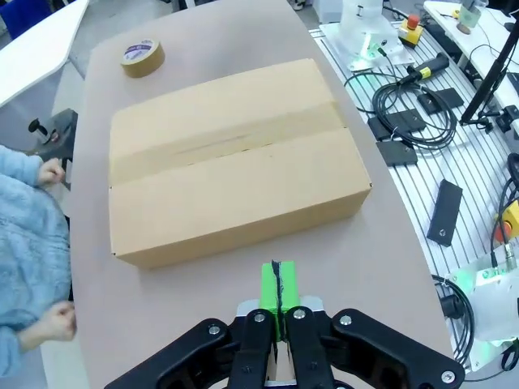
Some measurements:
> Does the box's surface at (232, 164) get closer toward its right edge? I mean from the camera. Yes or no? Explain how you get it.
Normal (right, down, forward): [-0.10, -0.39, -0.92]
Result: Yes
